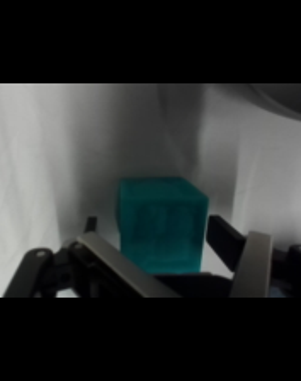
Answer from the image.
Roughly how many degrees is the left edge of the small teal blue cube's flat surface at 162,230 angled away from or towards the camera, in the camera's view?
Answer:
Towards the camera by 13 degrees
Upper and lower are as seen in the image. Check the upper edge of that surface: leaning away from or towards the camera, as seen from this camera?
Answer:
Towards the camera
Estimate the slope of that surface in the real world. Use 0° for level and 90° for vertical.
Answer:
1 degree
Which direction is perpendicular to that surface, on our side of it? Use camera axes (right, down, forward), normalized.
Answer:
[0.16, 0.25, -0.96]
